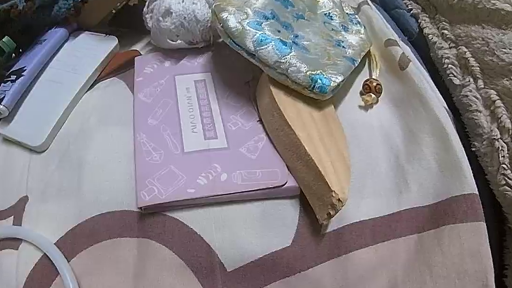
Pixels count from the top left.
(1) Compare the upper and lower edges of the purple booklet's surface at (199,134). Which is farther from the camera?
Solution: upper
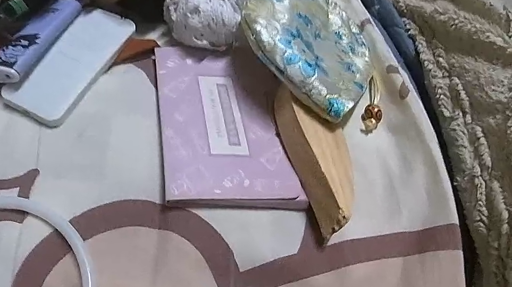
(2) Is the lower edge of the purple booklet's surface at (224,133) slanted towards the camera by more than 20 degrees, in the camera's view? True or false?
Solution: true
